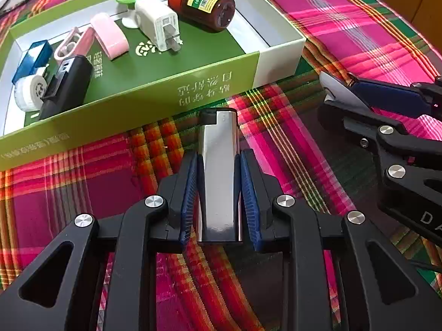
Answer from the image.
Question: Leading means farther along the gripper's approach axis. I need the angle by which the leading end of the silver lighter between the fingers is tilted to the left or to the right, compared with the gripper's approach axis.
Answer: Left by 1 degree.

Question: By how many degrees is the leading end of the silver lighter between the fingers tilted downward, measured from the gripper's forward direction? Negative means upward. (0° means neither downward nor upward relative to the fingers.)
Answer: -34

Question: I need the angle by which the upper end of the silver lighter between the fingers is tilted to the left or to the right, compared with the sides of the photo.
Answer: Left by 1 degree.

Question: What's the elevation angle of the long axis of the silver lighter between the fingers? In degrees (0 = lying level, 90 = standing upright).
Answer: 4 degrees.

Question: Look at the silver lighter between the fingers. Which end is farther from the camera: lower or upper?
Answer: Upper.

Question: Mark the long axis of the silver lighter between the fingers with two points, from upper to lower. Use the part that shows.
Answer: (217, 108) and (220, 243)

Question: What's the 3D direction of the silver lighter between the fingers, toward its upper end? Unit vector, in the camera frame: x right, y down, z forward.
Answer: (-0.03, -0.91, 0.41)

